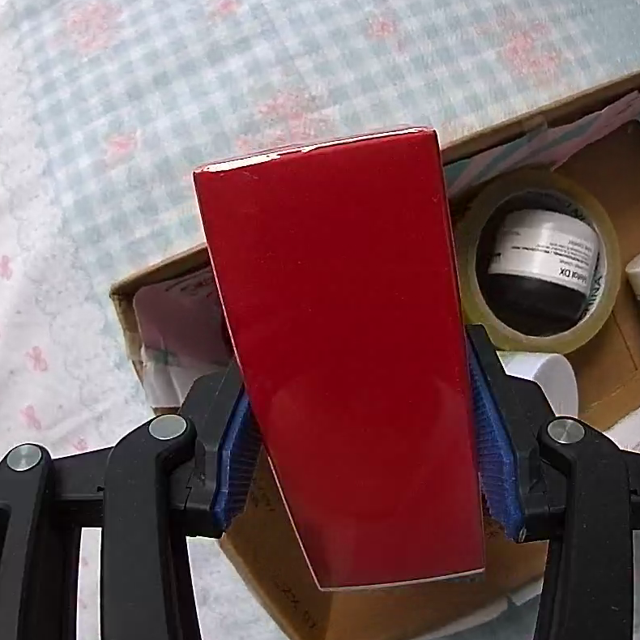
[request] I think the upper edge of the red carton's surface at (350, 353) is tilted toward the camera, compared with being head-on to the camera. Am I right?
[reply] Yes.
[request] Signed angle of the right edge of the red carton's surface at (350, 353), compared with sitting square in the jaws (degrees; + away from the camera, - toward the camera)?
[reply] 1
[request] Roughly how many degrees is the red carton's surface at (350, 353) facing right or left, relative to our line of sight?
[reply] 0 degrees.
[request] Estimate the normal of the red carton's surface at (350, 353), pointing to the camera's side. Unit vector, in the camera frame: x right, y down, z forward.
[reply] x=-0.06, y=0.31, z=-0.95
